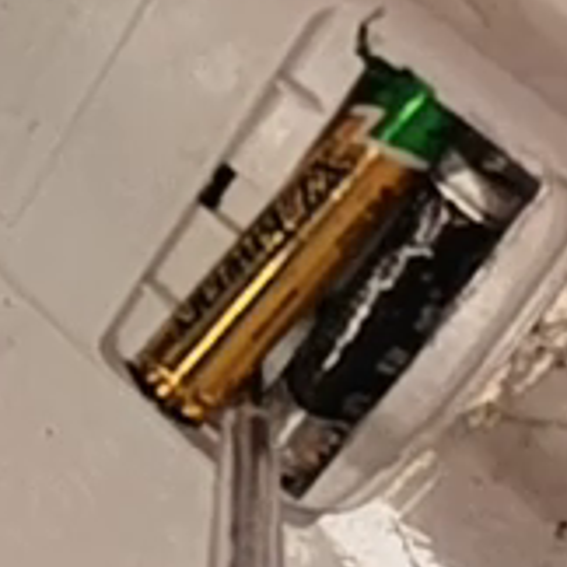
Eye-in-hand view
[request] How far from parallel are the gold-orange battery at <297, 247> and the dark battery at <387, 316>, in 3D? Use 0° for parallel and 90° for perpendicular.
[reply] 4 deg.
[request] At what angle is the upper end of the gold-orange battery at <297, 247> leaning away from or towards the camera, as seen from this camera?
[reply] 15 deg towards.
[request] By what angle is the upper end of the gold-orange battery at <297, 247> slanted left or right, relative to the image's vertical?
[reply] 40 deg right.
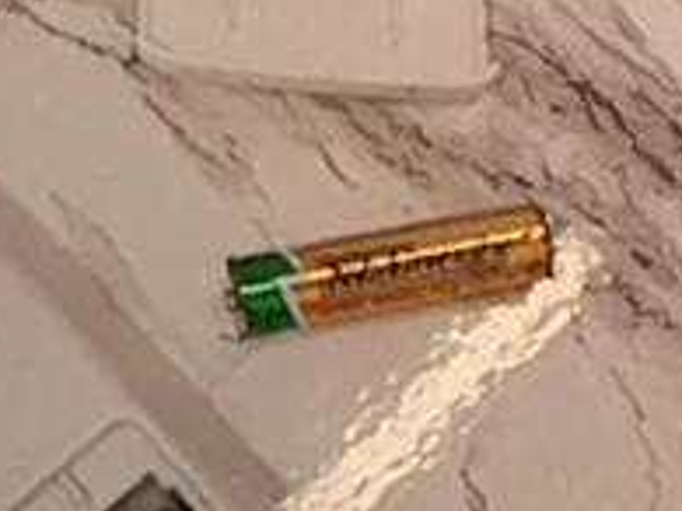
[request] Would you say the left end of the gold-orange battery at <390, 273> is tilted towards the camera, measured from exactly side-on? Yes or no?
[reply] Yes.
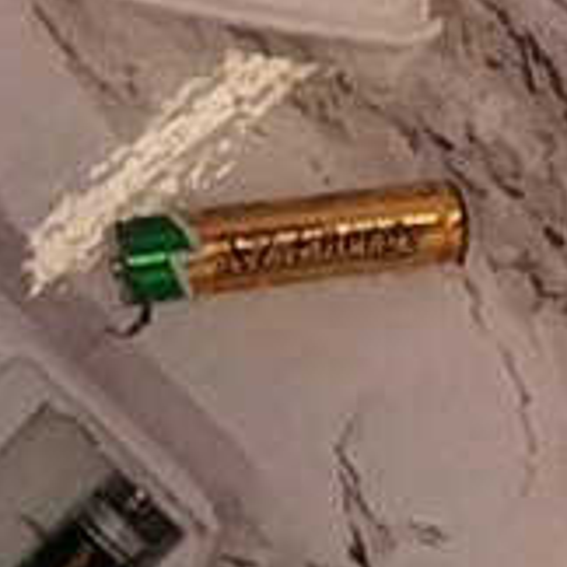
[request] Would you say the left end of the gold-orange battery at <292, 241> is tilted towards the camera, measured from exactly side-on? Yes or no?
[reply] Yes.
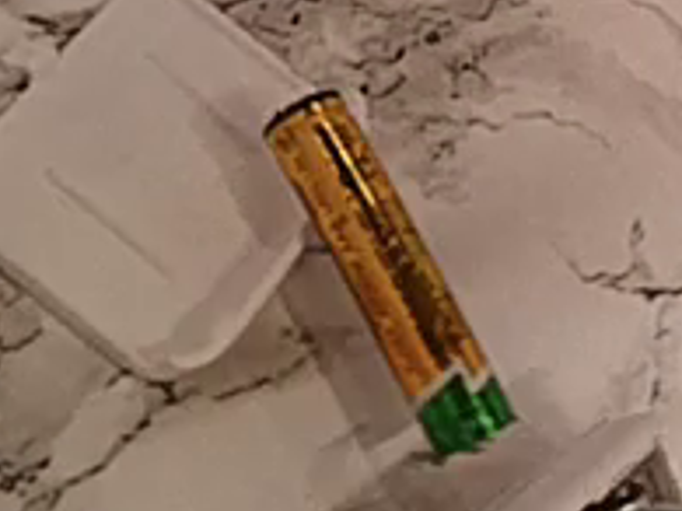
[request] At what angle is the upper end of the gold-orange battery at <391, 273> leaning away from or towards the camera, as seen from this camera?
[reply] 5 deg away.
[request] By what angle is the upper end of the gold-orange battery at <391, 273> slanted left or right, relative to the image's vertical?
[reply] 29 deg left.
